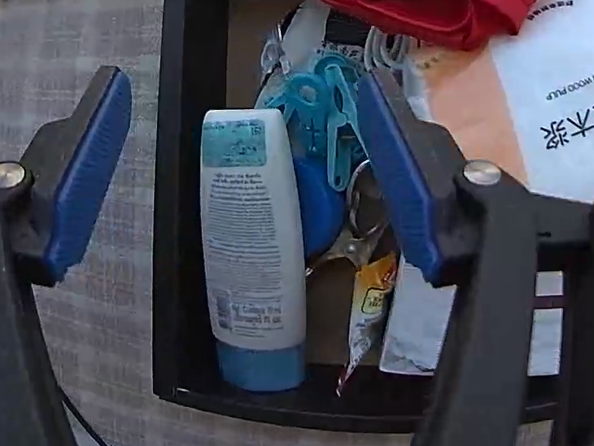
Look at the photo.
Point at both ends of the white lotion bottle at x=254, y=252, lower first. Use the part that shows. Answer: x=265, y=393 and x=242, y=108
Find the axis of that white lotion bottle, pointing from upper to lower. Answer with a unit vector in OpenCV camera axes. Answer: x=0.07, y=0.95, z=0.31
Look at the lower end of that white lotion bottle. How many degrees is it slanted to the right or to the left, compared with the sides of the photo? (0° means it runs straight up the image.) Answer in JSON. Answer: {"direction": "right", "degrees": 5}
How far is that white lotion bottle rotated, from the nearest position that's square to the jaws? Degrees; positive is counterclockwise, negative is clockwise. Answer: 5
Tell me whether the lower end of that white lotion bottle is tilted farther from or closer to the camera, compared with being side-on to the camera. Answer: farther
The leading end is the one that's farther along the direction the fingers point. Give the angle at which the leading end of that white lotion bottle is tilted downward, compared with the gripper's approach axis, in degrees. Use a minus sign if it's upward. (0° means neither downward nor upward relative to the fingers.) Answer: -61
